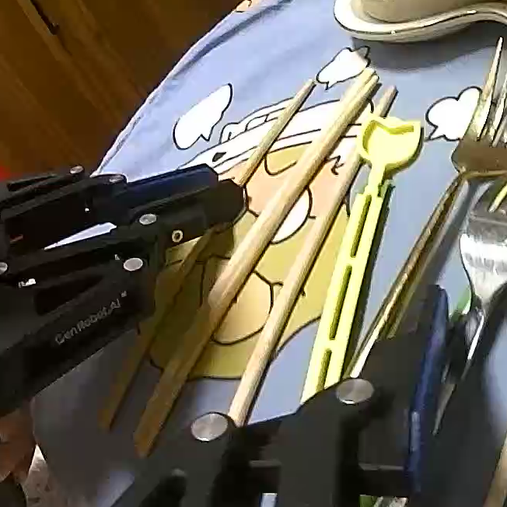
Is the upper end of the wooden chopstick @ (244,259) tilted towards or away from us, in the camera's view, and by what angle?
away by 8°
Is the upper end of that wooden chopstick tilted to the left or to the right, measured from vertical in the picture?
right
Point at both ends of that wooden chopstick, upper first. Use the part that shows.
(377,75) and (136,453)
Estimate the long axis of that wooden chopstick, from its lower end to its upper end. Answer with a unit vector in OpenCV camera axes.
x=0.56, y=-0.82, z=0.13
